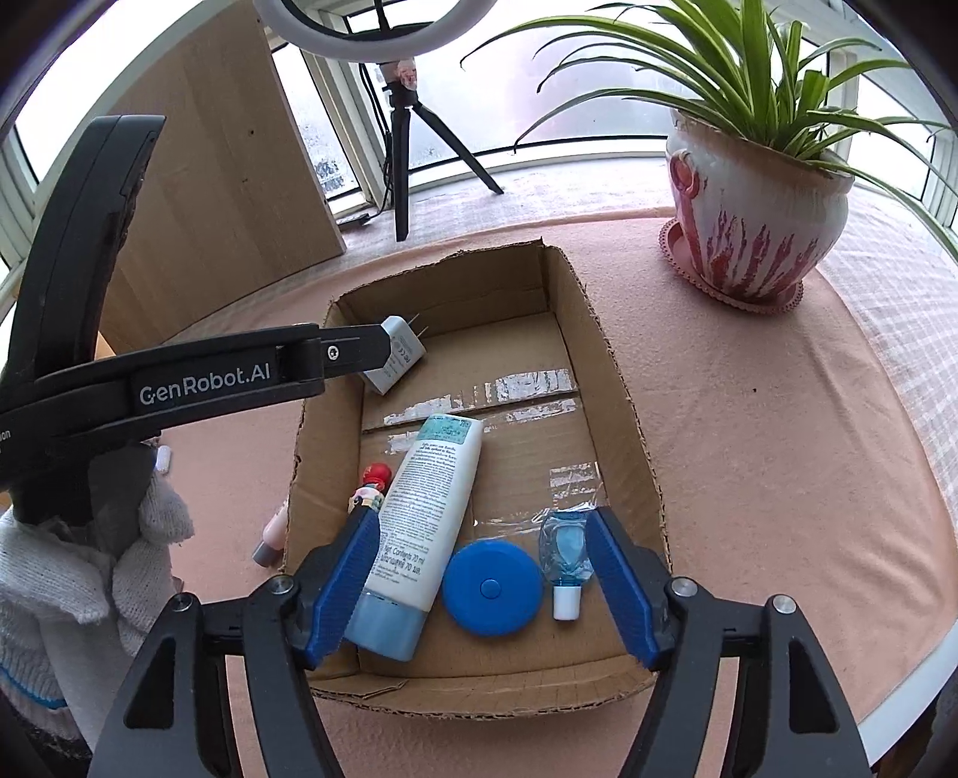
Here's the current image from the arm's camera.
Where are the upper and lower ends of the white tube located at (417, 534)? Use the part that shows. (453, 412) and (383, 655)
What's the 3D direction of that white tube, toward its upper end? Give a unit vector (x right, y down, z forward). (0.22, -0.78, 0.59)
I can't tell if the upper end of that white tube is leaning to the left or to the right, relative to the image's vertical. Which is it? right
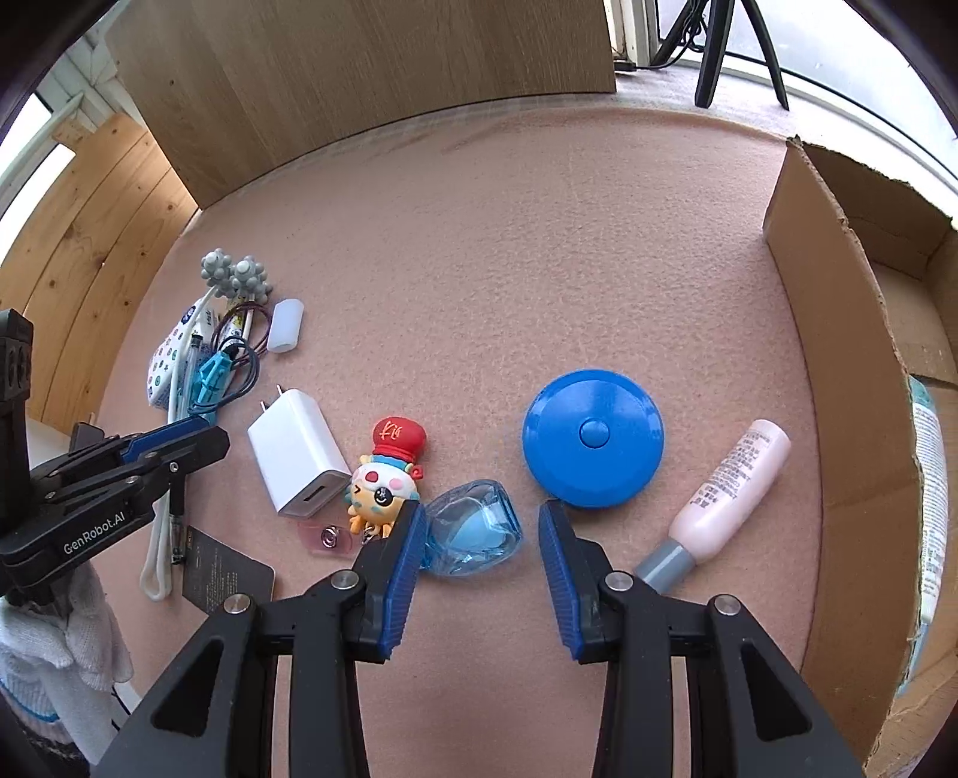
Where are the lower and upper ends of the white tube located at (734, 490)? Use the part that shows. (683, 550) and (778, 427)
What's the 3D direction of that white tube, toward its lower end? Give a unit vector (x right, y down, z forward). (-0.72, 0.69, -0.04)
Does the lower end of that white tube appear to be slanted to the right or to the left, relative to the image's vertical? left
